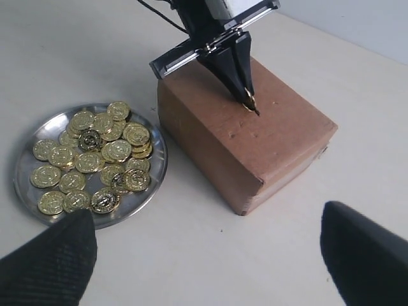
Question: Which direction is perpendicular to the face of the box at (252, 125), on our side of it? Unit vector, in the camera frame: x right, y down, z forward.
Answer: [0.07, -0.55, -0.83]

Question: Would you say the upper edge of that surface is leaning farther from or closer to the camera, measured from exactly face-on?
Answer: Farther from the camera

